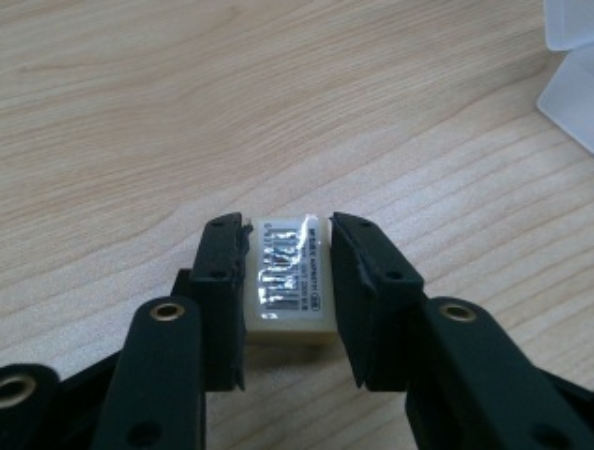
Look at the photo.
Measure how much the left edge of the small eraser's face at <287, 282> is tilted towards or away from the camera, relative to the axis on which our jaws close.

0°

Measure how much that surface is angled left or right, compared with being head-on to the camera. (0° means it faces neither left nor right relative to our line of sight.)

6° right

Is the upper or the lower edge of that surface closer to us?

The lower edge

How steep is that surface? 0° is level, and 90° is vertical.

2°

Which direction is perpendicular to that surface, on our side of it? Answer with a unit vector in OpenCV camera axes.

[0.11, -0.55, -0.83]

